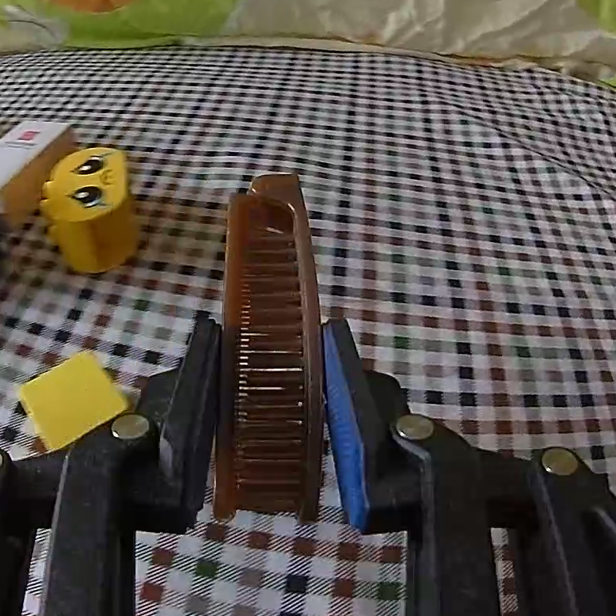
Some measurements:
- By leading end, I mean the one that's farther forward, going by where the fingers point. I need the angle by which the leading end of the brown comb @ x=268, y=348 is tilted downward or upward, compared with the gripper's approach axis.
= 39 deg up
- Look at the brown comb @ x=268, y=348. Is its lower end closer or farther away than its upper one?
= closer
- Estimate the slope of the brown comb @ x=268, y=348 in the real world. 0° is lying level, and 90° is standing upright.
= 15 deg
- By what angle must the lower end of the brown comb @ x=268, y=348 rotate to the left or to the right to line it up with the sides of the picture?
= 0 deg
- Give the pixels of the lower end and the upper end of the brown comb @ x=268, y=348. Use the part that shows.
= x=269, y=522 and x=267, y=172
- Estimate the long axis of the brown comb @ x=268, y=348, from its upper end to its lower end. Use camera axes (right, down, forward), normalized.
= (0.05, 0.91, -0.42)
